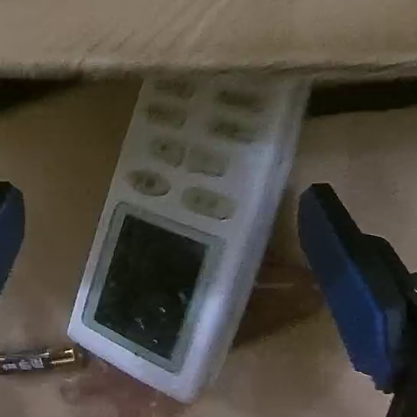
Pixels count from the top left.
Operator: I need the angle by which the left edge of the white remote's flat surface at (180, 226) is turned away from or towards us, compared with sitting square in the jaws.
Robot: 29° away
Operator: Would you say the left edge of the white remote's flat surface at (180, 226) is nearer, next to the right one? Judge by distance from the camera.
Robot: nope
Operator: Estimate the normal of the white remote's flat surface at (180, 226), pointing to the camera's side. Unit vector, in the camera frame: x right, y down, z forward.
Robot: [-0.40, -0.02, -0.92]
